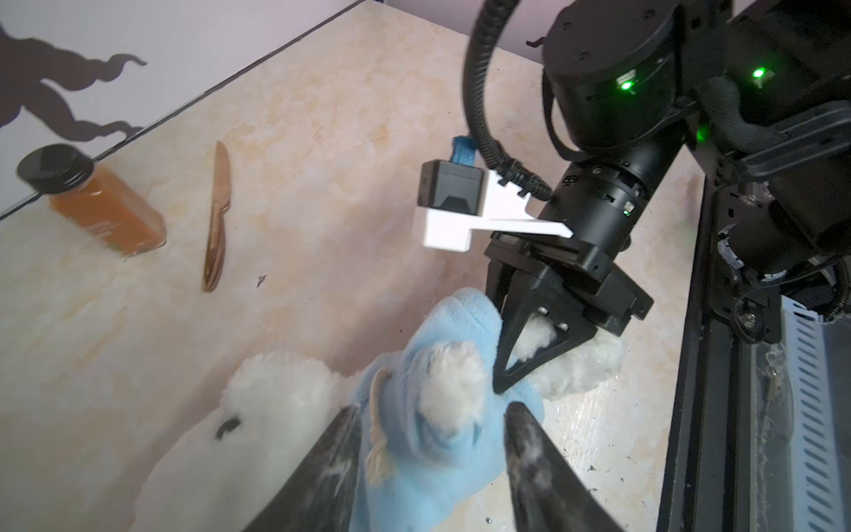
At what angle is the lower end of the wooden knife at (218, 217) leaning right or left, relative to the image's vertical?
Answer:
5 deg left
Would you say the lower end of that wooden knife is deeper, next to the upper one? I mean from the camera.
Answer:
No
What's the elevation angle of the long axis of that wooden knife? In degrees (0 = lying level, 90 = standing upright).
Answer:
0 deg
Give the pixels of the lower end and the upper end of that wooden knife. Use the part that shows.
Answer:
(211, 291) and (225, 142)
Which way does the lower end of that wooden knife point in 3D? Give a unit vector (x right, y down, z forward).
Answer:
[0.27, 0.85, -0.46]
